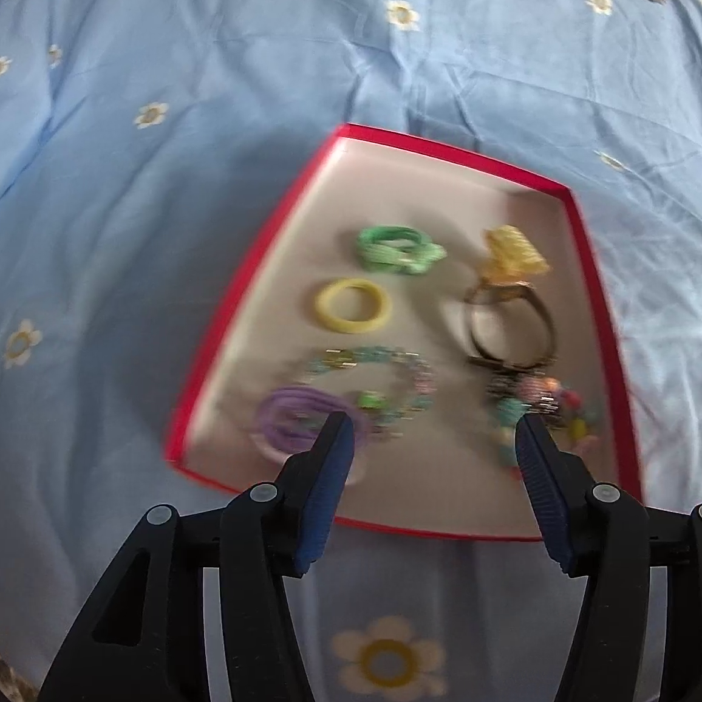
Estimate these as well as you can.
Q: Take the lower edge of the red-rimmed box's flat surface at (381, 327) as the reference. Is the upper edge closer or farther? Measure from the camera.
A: farther
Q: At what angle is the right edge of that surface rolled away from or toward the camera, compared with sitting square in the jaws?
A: 13° away from the camera
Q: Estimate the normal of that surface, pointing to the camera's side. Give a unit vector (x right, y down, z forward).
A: (0.06, -0.52, -0.85)
